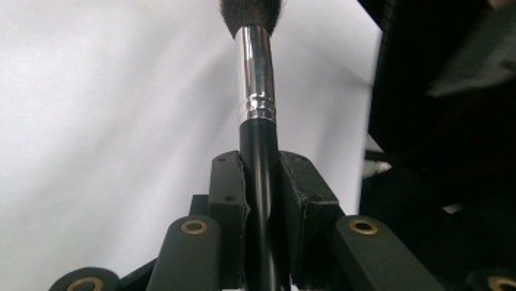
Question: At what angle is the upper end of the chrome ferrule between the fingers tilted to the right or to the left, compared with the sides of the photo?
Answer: To the left by 4 degrees

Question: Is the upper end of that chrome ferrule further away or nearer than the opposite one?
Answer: Further away

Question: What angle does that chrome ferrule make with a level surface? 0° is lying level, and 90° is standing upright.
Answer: 3 degrees

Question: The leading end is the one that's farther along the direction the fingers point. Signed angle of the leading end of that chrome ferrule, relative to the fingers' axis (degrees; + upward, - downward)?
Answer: 44

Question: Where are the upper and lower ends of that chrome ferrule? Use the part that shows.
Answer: (252, 25) and (259, 122)

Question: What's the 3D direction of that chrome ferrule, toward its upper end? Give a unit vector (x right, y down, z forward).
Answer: (-0.06, -0.83, 0.56)

